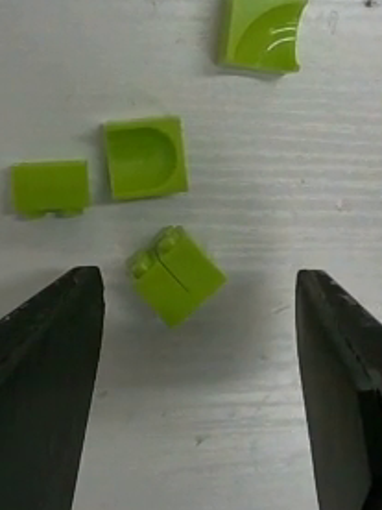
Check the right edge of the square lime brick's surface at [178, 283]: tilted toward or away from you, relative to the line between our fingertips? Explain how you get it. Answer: Normal (right, down, forward): [0.08, 0.15, -0.98]
Line between the fingertips: [1.00, -0.01, -0.07]
Result: away from me
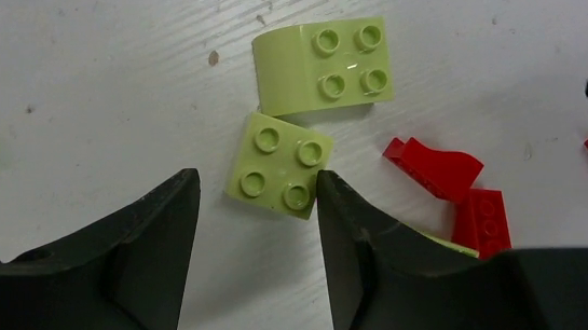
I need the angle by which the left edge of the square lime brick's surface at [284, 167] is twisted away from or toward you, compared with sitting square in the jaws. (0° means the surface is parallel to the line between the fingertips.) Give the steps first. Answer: Normal (right, down, forward): [0.19, -0.02, -0.98]
Line between the fingertips: [1.00, -0.01, 0.03]
Result: toward me by 9°
